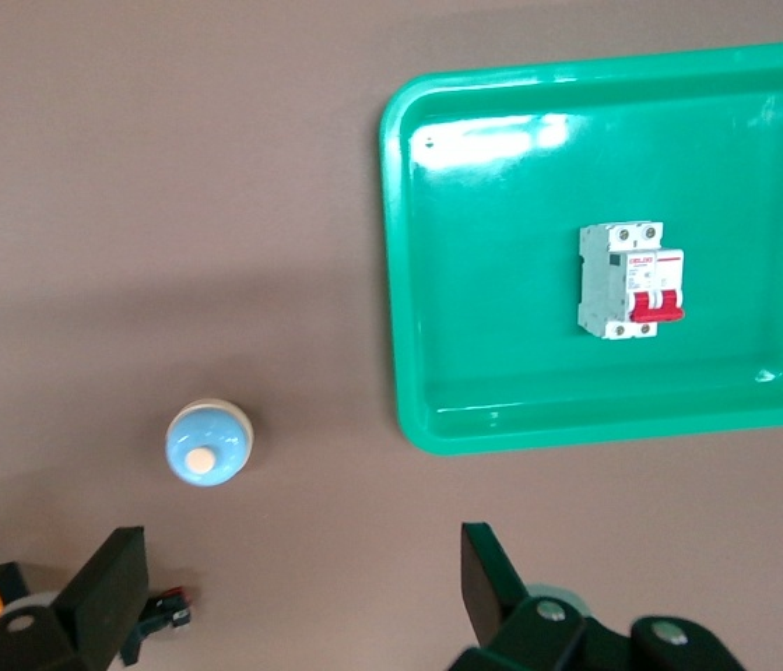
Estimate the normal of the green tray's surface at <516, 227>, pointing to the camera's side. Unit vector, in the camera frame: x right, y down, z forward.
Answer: x=0.11, y=0.22, z=-0.97
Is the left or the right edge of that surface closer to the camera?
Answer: Left.
